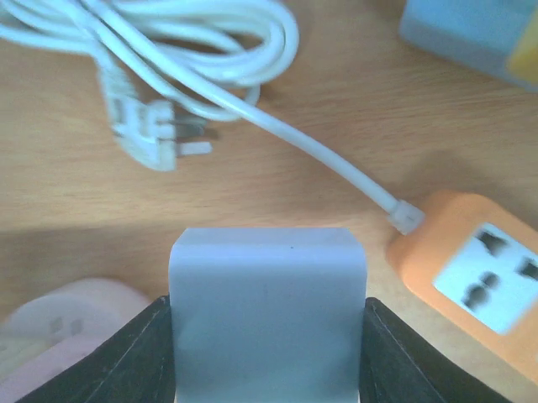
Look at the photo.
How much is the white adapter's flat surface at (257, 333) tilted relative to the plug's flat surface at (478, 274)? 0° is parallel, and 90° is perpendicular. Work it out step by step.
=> Normal (right, down, forward): [0.02, 0.14, -0.99]
Other normal: [-0.17, 0.07, -0.98]
Result: 11°
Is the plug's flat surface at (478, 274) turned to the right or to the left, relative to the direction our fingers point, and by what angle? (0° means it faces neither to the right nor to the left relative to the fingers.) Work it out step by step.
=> Normal (right, down, forward): [-0.17, 0.07, -0.98]
Fingers: [0.00, -0.44, 0.90]
Result: left by 10°
